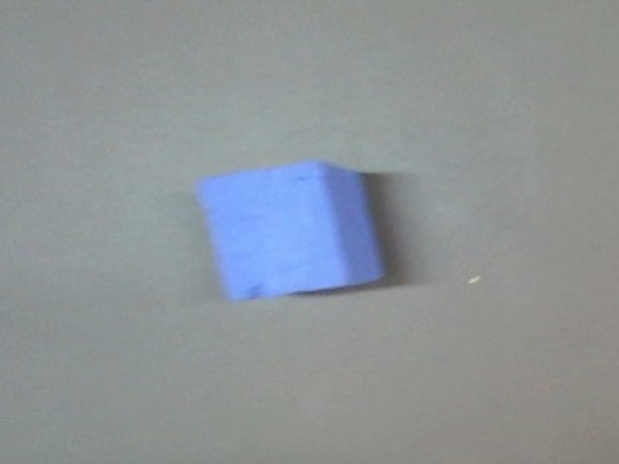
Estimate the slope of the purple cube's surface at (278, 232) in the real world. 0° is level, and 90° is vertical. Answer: 1 deg
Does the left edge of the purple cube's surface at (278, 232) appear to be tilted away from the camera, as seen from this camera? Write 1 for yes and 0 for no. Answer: 1
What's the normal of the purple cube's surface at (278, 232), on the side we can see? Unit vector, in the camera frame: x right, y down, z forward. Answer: x=-0.36, y=0.01, z=-0.93
